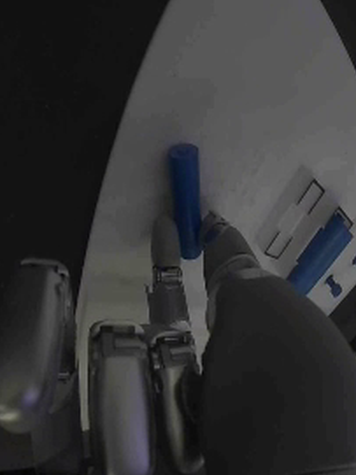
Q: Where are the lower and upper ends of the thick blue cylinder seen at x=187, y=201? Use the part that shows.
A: x=191, y=259 and x=182, y=143
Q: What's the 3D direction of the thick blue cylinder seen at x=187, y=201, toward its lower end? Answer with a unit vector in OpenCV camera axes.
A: x=0.11, y=0.71, z=0.70
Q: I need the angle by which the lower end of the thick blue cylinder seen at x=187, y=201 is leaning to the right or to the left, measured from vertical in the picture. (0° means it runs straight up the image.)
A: Right by 4°
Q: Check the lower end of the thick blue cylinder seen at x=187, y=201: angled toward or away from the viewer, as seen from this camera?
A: Away
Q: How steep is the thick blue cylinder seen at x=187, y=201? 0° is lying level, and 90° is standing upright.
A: 3°
